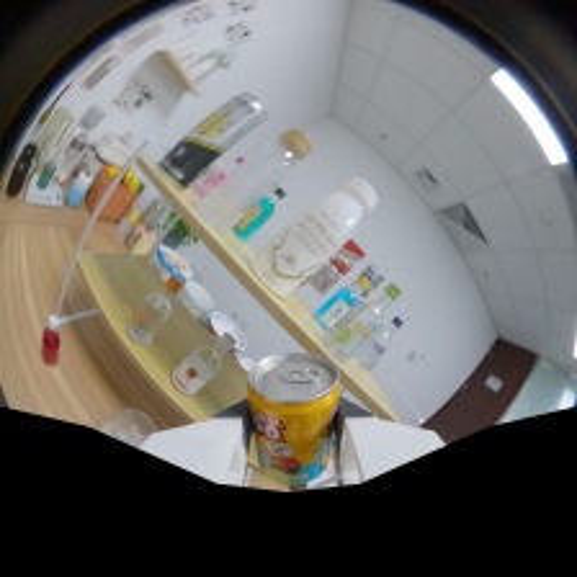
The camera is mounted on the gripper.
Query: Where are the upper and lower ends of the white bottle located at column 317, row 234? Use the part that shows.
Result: column 368, row 185 and column 267, row 285
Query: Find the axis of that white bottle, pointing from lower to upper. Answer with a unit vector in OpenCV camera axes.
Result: x=0.70, y=-0.72, z=-0.03
